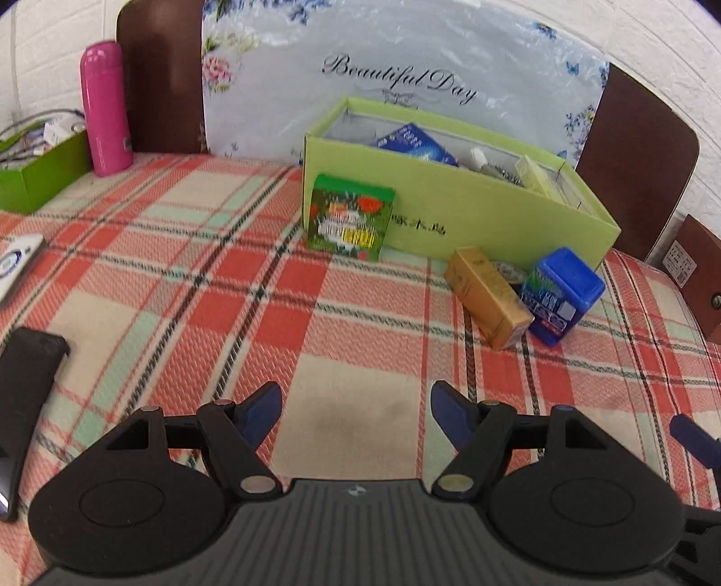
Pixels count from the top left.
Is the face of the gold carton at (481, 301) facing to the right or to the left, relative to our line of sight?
To the left.
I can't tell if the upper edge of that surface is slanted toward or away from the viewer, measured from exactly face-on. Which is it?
Toward the viewer.
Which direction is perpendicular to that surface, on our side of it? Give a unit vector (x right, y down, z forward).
(-0.91, 0.15, -0.40)
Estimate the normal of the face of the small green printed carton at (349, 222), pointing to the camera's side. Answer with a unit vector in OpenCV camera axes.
(-0.10, 0.72, -0.68)
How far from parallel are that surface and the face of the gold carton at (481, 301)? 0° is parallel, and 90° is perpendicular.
62 degrees.
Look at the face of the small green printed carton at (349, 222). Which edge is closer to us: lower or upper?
The upper edge.
